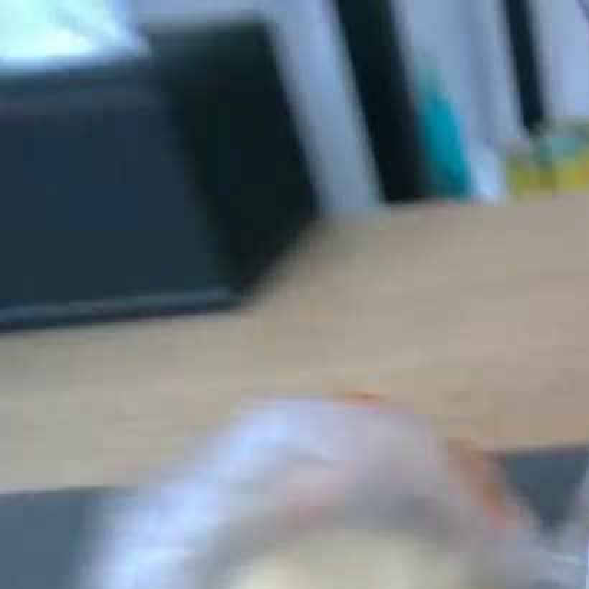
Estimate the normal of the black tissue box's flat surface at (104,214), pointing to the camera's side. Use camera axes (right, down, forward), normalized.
[-0.39, 0.46, -0.80]
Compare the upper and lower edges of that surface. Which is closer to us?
Upper.
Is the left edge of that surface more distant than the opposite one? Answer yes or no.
Yes.
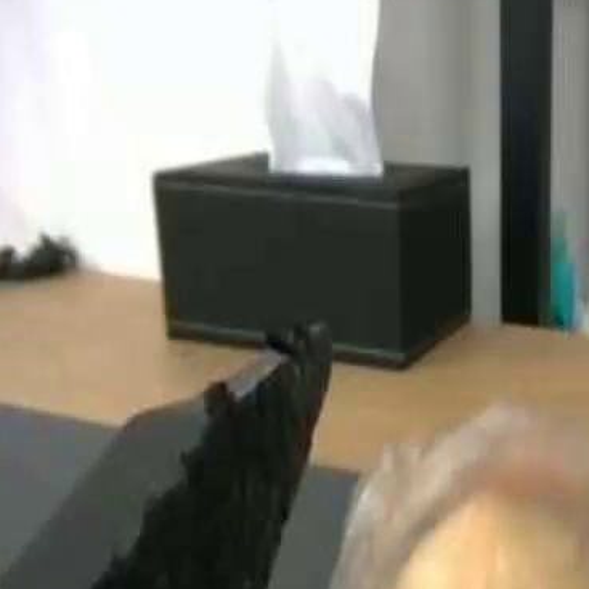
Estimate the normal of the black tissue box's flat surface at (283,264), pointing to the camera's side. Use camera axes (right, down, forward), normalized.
[-0.57, 0.25, -0.79]
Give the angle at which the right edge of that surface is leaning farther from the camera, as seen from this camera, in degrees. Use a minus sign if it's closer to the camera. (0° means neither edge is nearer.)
-36
